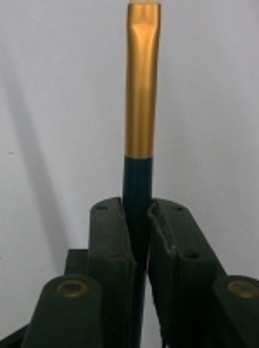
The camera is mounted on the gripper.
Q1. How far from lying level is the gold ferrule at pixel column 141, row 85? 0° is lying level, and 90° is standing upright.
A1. 23°

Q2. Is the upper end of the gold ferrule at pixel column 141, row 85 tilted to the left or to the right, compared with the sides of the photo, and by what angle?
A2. 2° to the right

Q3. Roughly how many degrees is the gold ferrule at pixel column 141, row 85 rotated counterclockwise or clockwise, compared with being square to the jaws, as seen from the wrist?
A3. 1° clockwise

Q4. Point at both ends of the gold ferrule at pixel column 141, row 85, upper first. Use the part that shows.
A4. column 145, row 4 and column 138, row 158

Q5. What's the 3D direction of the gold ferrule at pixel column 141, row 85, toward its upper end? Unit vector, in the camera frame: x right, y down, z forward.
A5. (0.03, -0.98, -0.22)

